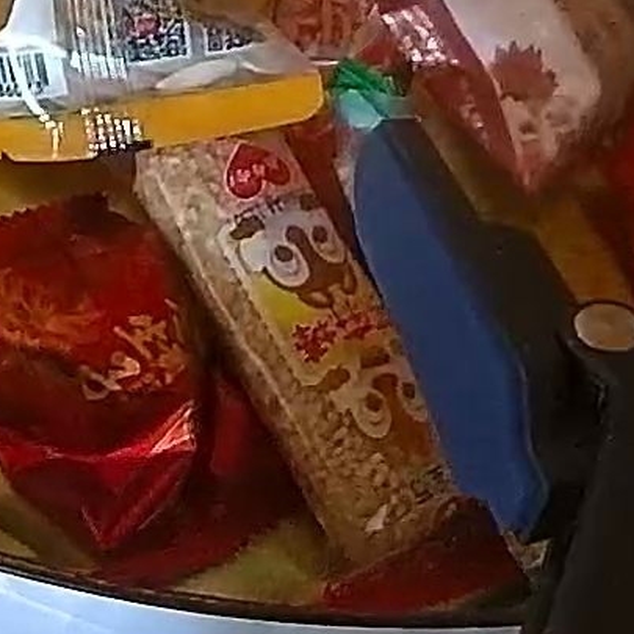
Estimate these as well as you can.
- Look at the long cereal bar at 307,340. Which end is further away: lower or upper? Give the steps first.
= Ends: upper 202,124; lower 411,551
Axis, lower to upper (right, down, forward): (-0.44, -0.88, 0.17)
Result: Upper
